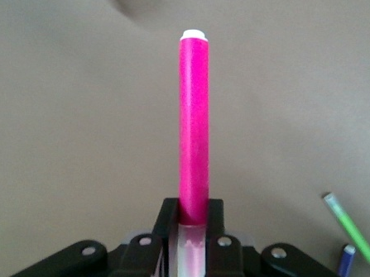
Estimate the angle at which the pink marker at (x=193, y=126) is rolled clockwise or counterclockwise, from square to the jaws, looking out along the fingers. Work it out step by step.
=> Ends: upper (x=193, y=30); lower (x=194, y=225)
Axis, lower to upper (right, down, forward): x=-0.01, y=-1.00, z=0.03
Fingers: x=0.09, y=-0.18, z=0.98
Result: 0°
